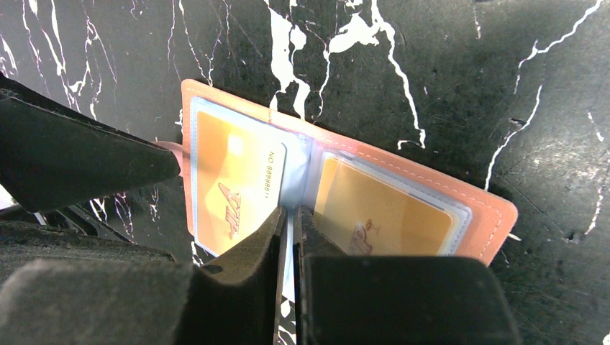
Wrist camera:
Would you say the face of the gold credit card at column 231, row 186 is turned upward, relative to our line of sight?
no
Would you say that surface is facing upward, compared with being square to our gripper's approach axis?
yes
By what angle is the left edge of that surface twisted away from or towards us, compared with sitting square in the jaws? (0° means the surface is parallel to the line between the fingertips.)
away by 34°
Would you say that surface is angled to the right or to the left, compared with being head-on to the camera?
left
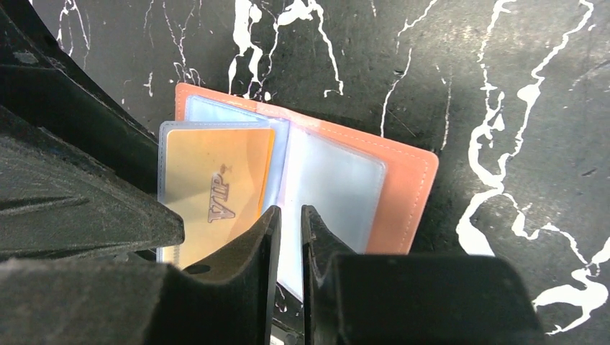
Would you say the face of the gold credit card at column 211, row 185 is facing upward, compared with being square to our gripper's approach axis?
yes
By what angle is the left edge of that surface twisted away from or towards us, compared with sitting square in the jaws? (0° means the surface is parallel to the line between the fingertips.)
towards by 41°
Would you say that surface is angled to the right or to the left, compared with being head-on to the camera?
right
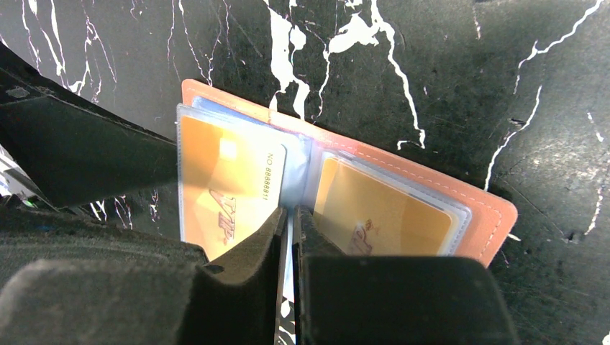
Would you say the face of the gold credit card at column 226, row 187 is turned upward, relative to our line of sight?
no
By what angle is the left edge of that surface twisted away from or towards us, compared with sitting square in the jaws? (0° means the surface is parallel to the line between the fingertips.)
away by 26°
